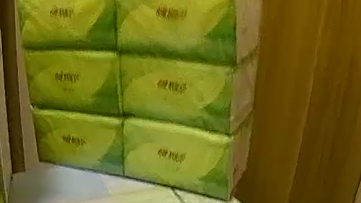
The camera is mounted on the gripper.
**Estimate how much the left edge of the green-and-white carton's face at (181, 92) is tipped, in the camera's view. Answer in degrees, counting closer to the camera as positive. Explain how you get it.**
Normal (right, down, forward): (-0.37, 0.28, -0.89)
Result: -23

